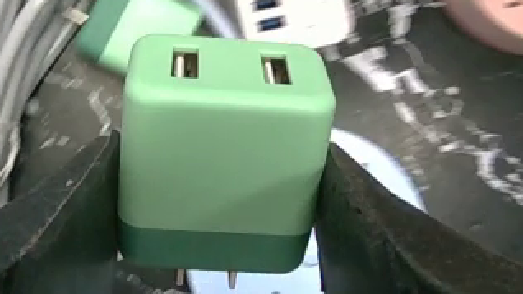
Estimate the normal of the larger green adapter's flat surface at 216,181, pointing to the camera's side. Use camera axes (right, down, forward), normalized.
x=0.09, y=0.59, z=-0.81
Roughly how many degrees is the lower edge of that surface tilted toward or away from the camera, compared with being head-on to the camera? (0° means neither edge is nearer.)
Away by 39°
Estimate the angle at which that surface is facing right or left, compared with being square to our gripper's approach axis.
Right by 3°
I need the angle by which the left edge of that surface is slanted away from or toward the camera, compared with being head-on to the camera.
Toward by 3°
